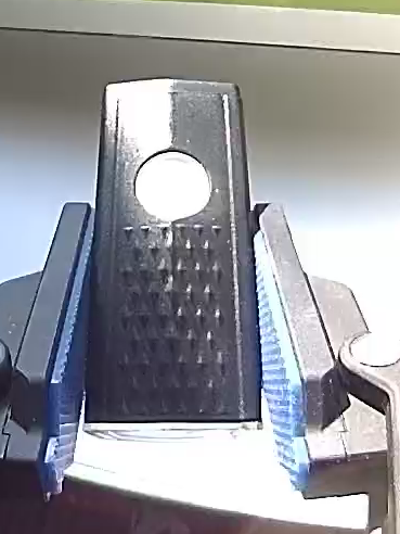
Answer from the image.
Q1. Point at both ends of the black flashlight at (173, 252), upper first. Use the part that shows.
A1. (171, 78) and (175, 425)

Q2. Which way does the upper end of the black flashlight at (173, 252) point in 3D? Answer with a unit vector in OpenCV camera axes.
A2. x=-0.03, y=-0.96, z=0.29

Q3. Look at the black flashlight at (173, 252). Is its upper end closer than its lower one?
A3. nope

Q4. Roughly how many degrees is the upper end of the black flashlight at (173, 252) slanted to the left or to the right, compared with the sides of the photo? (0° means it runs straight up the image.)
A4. left by 1°

